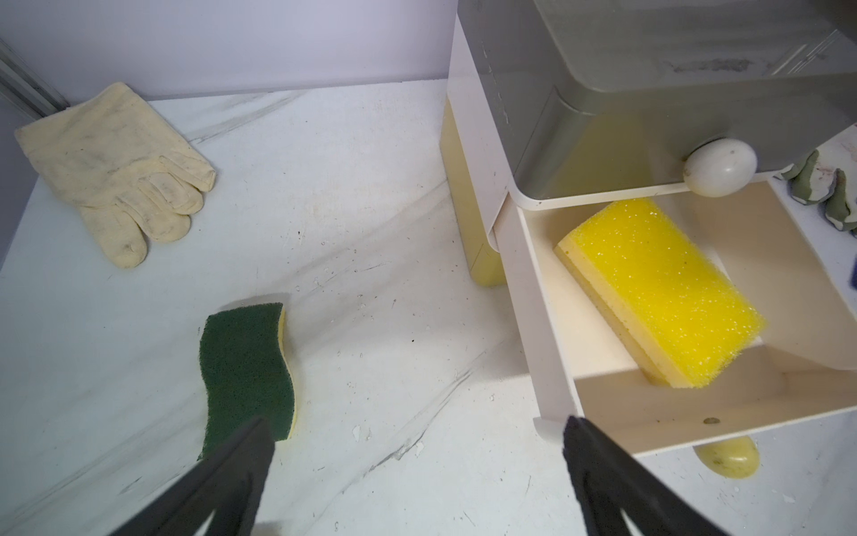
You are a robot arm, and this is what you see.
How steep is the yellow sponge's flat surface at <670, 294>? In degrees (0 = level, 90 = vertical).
3 degrees

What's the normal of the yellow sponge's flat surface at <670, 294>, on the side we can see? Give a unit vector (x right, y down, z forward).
(0.05, -0.36, -0.93)

